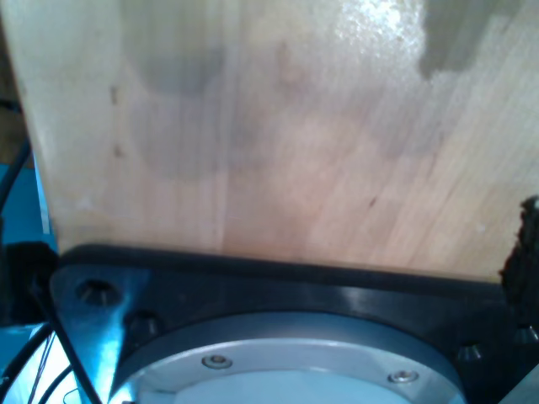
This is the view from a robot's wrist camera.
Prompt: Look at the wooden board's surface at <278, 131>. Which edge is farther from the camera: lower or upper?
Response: lower

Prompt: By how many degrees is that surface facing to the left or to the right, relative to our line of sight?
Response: 0°

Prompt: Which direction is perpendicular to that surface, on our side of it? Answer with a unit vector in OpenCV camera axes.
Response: x=-0.02, y=0.69, z=-0.72

